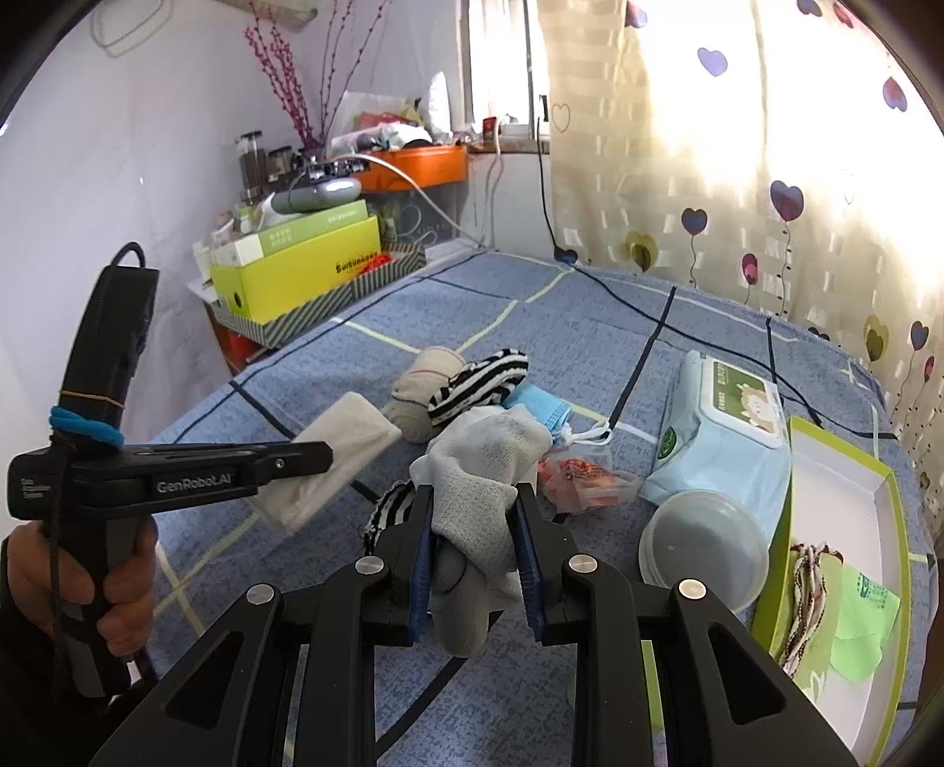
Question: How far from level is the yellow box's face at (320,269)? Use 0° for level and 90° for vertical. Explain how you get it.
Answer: Normal (right, down, forward): (0.83, 0.30, -0.47)
Up: (-0.03, -0.79, -0.61)
Result: 89°

